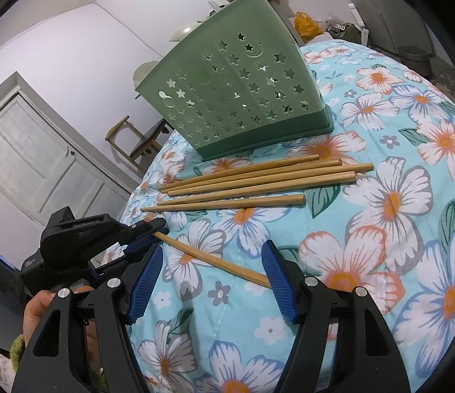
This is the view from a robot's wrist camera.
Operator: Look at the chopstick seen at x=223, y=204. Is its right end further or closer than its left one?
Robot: Closer
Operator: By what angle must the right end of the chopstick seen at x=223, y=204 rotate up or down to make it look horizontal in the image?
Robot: Turn it down by 4 deg
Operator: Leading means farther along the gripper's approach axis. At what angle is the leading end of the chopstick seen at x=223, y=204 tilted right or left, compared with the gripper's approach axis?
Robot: Left by 49 deg
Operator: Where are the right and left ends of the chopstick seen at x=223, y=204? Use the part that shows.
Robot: x=305, y=198 and x=140, y=209
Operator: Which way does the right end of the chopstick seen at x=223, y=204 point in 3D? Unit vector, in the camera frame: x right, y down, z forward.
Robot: [0.80, -0.08, -0.60]
